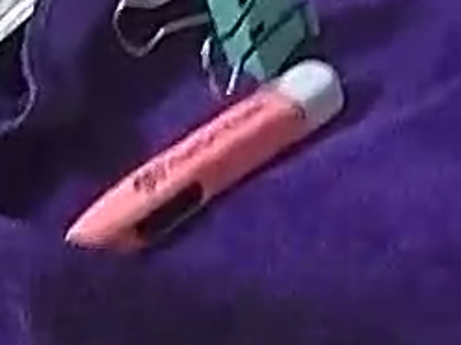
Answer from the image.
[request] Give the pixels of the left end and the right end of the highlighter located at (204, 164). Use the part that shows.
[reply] (73, 251) and (338, 81)
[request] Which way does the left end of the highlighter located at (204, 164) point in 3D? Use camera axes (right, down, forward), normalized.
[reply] [-0.82, 0.51, -0.28]
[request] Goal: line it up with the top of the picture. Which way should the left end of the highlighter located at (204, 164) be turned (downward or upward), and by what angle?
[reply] turn it 33 degrees up
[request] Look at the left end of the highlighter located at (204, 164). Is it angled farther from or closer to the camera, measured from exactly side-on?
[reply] closer
